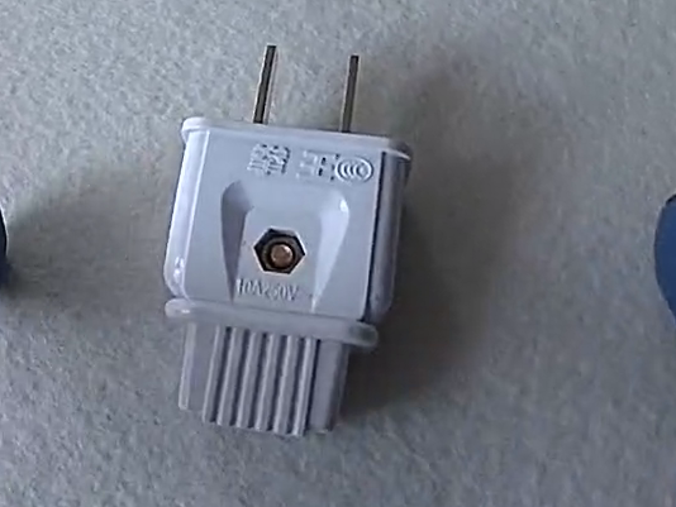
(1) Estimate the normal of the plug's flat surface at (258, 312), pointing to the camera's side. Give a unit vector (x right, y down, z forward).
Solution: x=0.00, y=-0.08, z=-1.00
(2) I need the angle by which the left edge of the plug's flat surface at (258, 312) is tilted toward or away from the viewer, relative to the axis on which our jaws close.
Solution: Away by 2 degrees.
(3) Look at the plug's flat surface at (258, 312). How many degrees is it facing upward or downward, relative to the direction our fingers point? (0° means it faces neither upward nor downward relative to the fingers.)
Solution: Up by 40 degrees.
